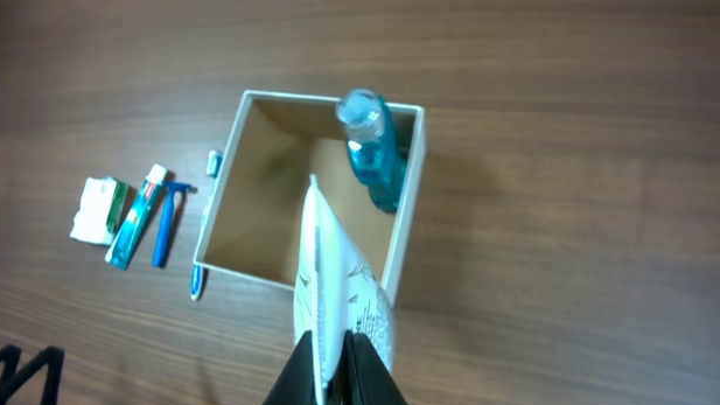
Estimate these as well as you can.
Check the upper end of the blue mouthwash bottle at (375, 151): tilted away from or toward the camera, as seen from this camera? toward
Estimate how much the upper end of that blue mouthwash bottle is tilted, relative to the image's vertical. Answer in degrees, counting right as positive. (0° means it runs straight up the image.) -17
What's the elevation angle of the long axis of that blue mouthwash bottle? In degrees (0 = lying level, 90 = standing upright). 71 degrees
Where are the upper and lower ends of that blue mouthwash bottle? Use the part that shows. (357, 89) and (393, 212)
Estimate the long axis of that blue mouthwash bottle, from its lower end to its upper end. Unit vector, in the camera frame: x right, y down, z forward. x=-0.23, y=-0.54, z=-0.81
